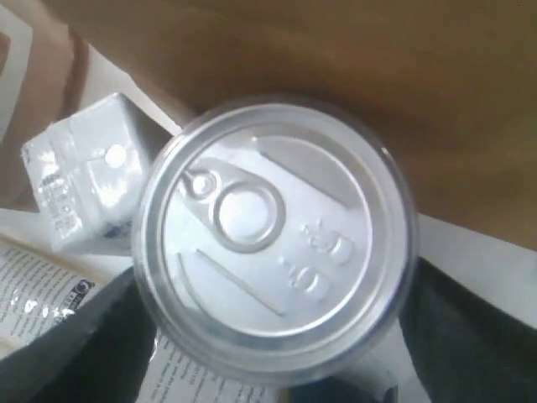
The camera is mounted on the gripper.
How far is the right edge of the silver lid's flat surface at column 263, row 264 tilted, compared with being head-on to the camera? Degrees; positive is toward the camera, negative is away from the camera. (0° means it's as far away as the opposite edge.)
4
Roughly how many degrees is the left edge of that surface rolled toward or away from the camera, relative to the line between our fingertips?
5° away
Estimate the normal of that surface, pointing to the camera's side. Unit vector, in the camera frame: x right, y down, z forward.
(-0.06, -0.11, -0.99)
